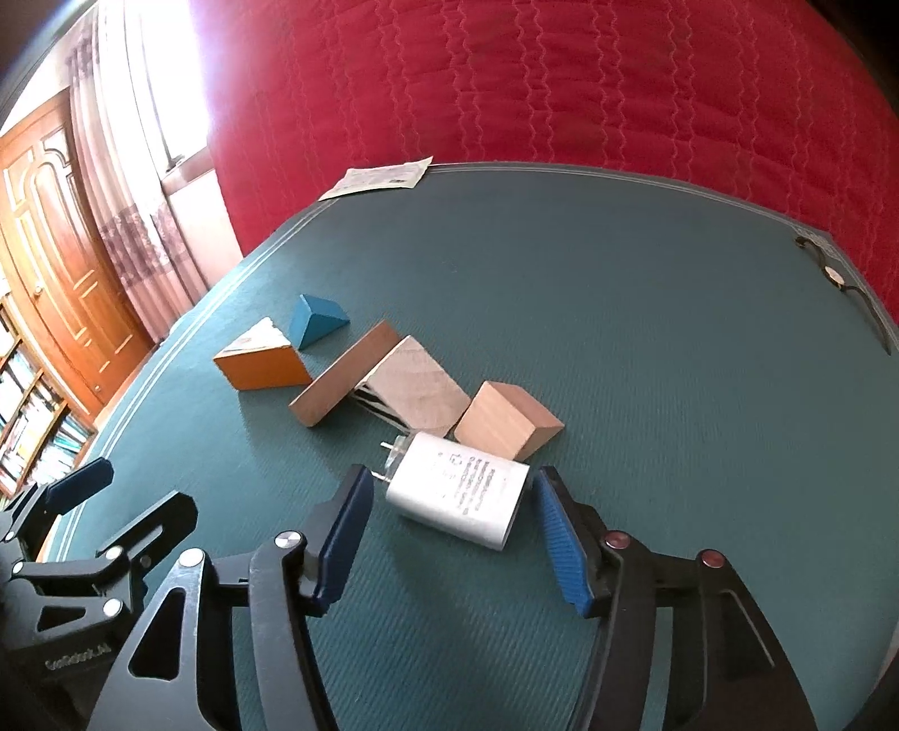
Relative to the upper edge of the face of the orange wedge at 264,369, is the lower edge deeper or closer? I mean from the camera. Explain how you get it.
Normal (right, down, forward): [-0.03, 0.71, -0.70]
Result: deeper
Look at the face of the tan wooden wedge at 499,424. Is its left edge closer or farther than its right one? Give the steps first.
Normal (right, down, forward): [-0.67, -0.13, -0.73]
Result: farther
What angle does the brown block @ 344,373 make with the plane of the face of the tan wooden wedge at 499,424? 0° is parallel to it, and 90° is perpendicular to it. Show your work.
Ends: left 298,421; right 393,327
Axis, right to left (right, down, forward): [-0.59, 0.66, -0.47]
Other normal: [-0.67, -0.13, -0.73]
Result: 41 degrees
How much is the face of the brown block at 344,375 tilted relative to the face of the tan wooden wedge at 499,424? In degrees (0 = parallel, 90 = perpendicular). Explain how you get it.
Normal (right, down, forward): [0.43, -0.24, -0.87]
Other normal: [-0.67, -0.13, -0.73]
Result: 67 degrees
